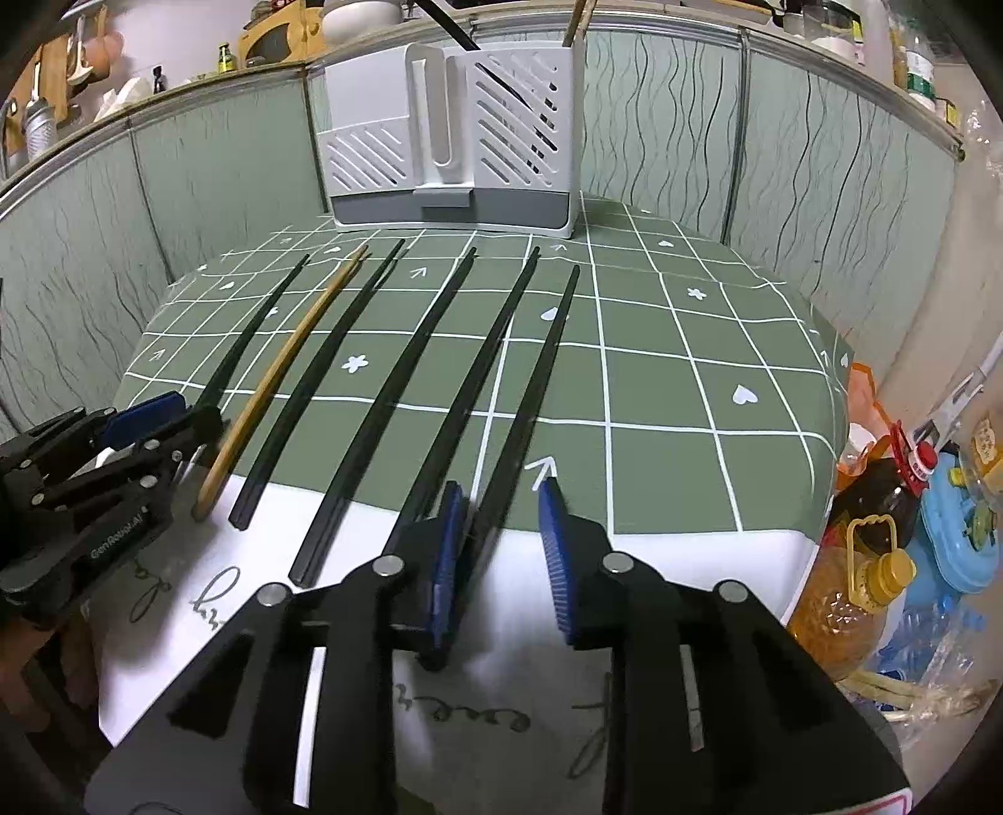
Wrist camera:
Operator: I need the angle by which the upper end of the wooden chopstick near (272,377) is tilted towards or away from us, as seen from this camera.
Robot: Away by 42 degrees.
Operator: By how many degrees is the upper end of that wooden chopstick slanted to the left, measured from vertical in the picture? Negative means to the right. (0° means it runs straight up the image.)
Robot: -32
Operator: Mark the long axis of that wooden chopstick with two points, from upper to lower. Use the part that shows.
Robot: (369,245) and (198,521)
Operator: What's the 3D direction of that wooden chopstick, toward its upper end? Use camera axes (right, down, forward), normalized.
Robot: x=0.07, y=-0.74, z=0.67
